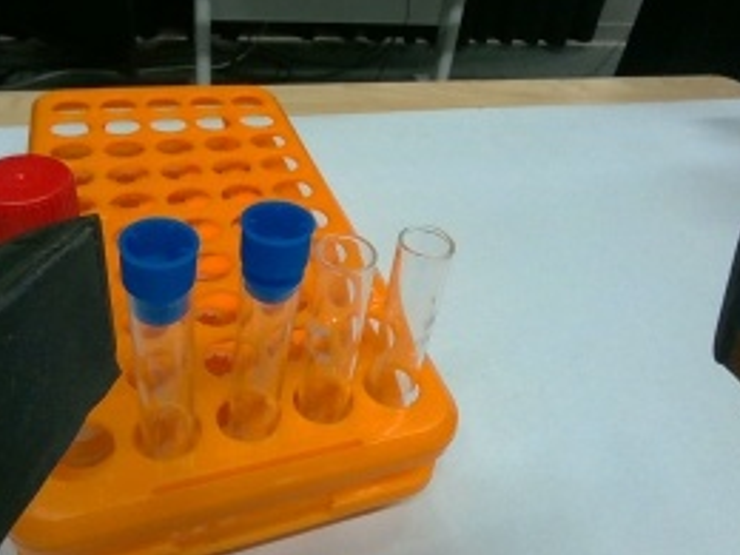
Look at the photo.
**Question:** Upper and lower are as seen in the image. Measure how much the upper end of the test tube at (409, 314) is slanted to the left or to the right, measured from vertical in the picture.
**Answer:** Right by 13 deg

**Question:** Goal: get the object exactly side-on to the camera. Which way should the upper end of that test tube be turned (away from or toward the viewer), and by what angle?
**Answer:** Turn it away from the viewer by 42 deg

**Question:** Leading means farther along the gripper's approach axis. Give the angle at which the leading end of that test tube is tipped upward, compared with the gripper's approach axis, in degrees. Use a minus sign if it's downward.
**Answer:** -74

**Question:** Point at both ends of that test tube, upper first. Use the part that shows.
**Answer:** (430, 226) and (387, 405)

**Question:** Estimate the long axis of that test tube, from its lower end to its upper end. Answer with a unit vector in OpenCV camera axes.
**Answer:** (0.14, -0.77, -0.62)

